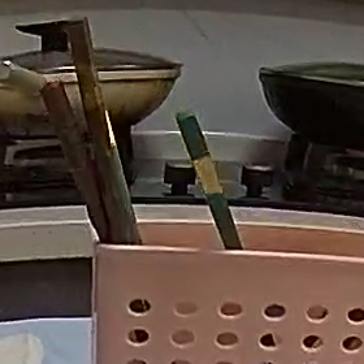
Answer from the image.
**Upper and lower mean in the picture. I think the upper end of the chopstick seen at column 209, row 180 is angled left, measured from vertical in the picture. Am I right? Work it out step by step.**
Ends: upper column 183, row 110; lower column 234, row 250
Result: yep

